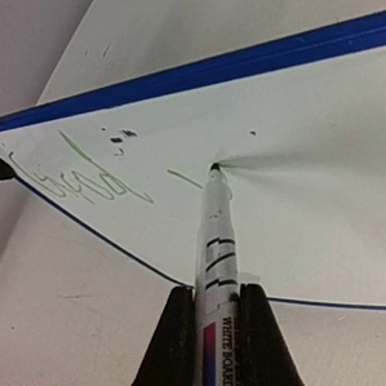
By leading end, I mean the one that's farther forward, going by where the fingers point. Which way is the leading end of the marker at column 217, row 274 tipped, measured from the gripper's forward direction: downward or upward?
Down.

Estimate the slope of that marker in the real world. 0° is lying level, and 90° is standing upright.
28 degrees.

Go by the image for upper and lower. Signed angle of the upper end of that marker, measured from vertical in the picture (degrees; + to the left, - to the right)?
1

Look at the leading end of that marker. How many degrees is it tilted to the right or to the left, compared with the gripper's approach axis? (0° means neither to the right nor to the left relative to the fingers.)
Left by 1 degree.

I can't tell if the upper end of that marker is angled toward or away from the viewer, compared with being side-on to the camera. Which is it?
Away.

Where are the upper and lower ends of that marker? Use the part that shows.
column 215, row 164 and column 218, row 385

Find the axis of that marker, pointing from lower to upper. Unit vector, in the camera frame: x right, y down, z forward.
[0.04, -0.50, 0.87]

